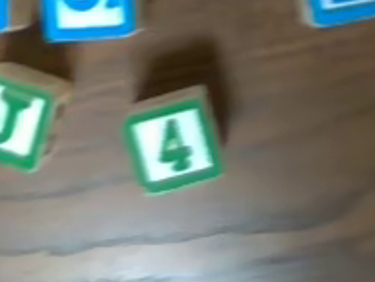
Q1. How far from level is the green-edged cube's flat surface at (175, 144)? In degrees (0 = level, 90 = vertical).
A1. 1°.

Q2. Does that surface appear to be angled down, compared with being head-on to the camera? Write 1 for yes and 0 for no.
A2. 1

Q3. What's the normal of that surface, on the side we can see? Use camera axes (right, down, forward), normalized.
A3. [-0.07, 0.22, -0.97]

